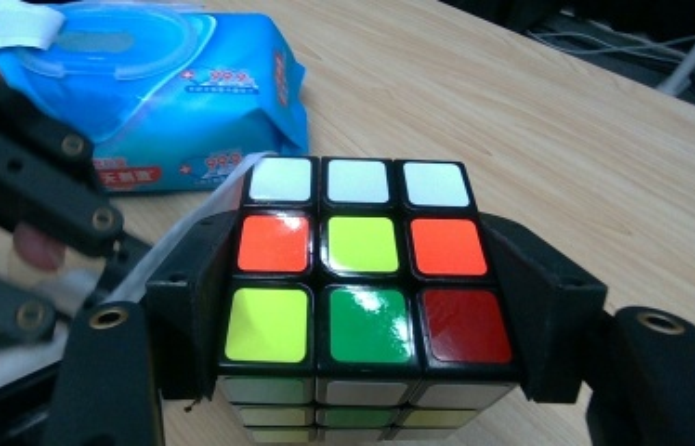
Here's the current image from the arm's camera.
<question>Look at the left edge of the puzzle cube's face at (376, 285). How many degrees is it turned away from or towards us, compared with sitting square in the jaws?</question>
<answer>Towards by 1°</answer>
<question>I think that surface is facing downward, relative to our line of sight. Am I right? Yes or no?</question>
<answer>No</answer>
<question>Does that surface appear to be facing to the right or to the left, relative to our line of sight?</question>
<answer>Right</answer>
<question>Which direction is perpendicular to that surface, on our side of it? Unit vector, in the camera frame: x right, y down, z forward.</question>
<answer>[0.09, -0.60, -0.79]</answer>
